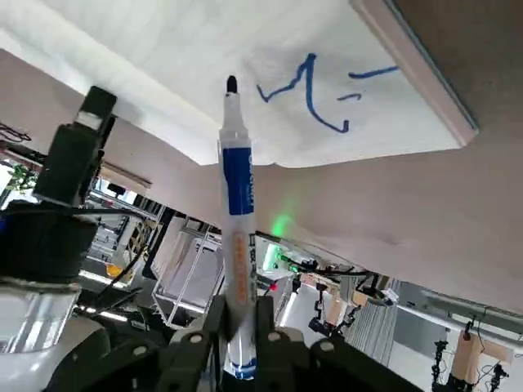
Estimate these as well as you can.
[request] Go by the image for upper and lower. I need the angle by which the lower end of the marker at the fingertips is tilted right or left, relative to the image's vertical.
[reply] right by 3°
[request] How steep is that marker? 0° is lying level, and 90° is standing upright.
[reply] 59°
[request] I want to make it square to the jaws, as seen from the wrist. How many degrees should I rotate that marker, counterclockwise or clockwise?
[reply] turn it clockwise by 1°
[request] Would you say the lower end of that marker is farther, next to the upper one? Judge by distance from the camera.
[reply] yes
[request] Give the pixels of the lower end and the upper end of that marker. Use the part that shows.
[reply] x=245, y=378 and x=231, y=76
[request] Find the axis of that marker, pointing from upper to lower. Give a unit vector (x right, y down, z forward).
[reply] x=0.03, y=0.99, z=0.17
